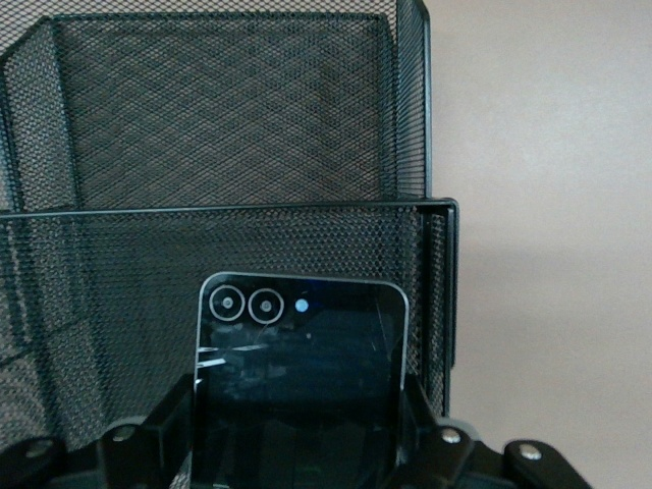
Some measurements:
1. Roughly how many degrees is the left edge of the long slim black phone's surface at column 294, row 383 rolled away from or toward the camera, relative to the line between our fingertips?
1° away
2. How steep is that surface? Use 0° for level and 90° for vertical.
7°
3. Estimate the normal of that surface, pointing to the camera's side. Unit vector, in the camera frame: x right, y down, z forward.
x=-0.01, y=0.04, z=-1.00
